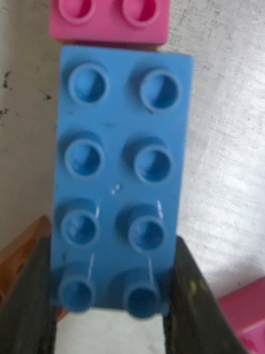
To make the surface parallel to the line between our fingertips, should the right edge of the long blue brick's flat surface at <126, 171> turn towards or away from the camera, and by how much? 0°
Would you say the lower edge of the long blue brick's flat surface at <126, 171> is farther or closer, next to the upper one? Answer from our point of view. Farther
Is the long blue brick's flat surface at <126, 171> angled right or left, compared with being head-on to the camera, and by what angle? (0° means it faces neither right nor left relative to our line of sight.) 3° right
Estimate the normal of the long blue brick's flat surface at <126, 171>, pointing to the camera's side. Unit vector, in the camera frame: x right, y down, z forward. (0.06, 0.37, -0.92)
